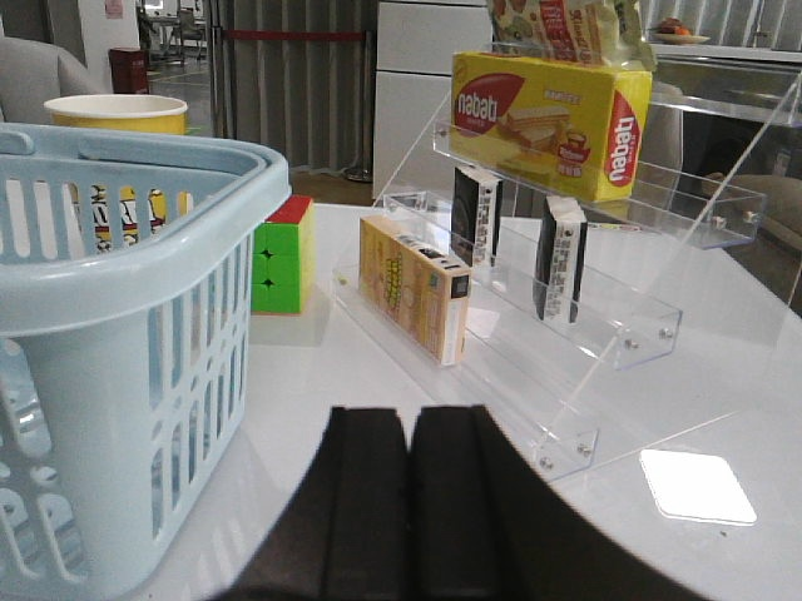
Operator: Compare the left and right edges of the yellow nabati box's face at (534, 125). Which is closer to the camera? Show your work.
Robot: Normal (right, down, forward): x=-0.87, y=0.19, z=-0.45
Result: Right.
